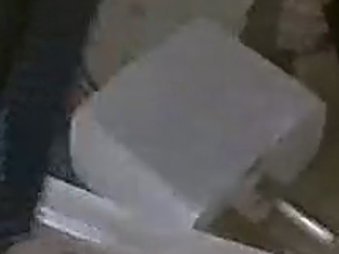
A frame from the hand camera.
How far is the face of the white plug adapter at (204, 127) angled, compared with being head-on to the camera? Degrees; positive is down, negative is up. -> -35
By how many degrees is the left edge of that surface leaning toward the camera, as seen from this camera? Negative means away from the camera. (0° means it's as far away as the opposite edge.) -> 3
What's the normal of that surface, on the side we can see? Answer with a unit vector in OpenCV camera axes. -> x=0.02, y=-0.58, z=-0.82
